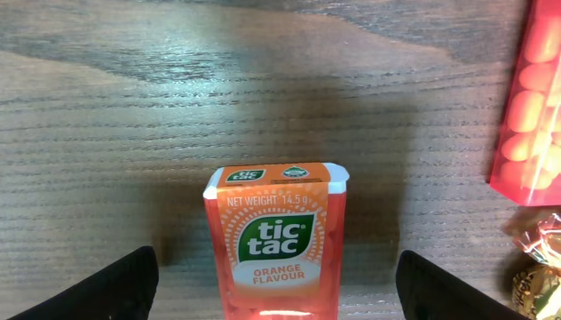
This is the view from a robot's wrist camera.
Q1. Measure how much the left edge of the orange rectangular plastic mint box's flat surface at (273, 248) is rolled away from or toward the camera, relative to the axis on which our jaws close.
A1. Toward the camera by 4 degrees

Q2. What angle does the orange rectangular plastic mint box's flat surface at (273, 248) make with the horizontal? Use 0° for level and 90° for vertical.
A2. 1 degree

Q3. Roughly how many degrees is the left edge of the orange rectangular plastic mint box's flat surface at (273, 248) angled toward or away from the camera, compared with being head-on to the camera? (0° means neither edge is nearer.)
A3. Toward the camera by 1 degree

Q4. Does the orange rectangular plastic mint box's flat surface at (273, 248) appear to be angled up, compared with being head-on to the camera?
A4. No

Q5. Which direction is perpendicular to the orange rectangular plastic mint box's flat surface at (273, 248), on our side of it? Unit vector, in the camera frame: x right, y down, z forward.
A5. (0.04, 0.33, -0.94)

